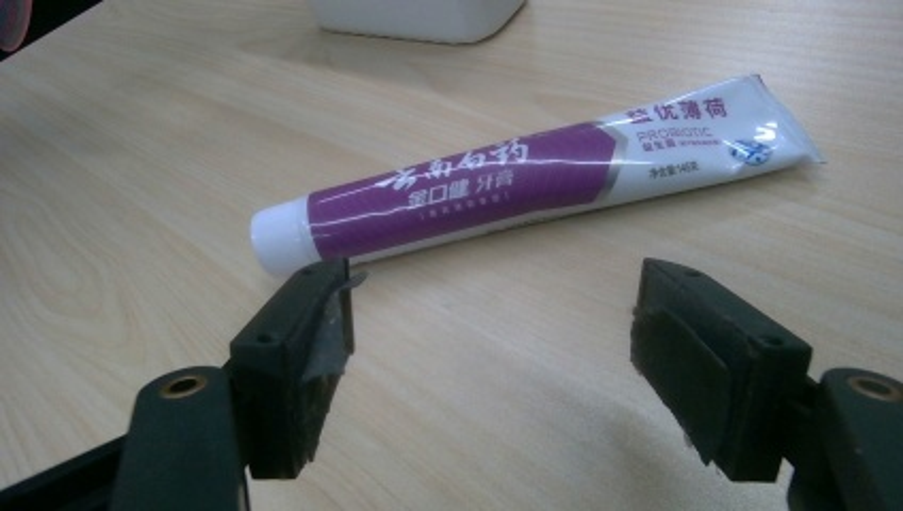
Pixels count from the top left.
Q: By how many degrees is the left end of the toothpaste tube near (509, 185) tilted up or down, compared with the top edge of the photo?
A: Down by 13°.
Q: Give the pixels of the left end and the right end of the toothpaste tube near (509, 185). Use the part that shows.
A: (253, 245) and (814, 113)
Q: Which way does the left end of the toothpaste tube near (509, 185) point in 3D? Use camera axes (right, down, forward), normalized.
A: (-0.97, 0.23, 0.04)
